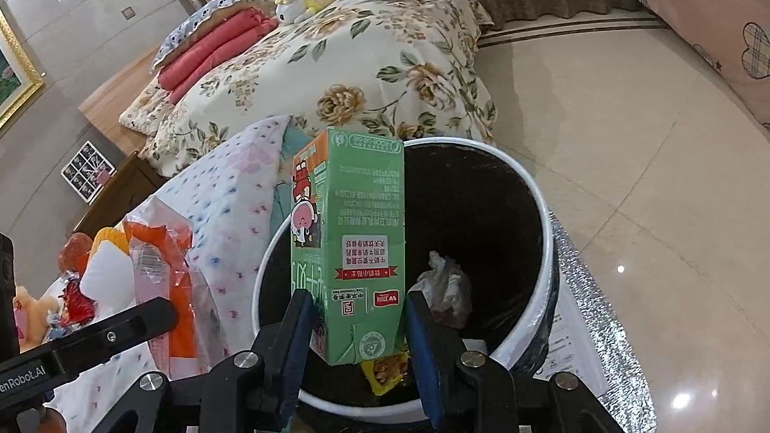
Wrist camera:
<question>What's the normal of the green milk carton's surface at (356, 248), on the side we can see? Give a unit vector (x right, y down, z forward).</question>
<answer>(0.39, -0.08, -0.92)</answer>
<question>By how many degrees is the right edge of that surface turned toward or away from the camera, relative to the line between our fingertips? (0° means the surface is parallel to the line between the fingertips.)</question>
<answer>18° away</answer>
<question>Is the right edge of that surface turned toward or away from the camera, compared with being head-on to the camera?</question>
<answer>away</answer>
